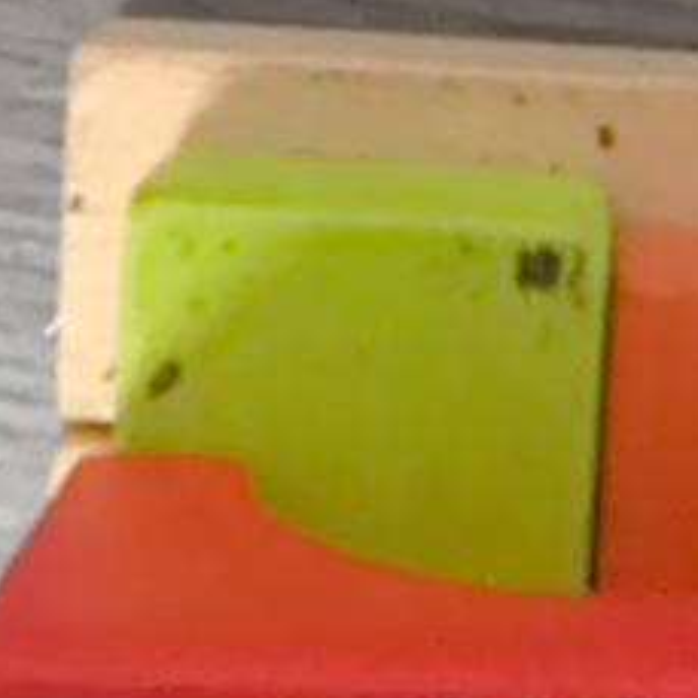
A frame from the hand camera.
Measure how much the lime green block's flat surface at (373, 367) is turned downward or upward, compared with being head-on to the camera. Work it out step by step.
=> Normal (right, down, forward): x=-0.16, y=0.23, z=-0.96
Result: 14 degrees down
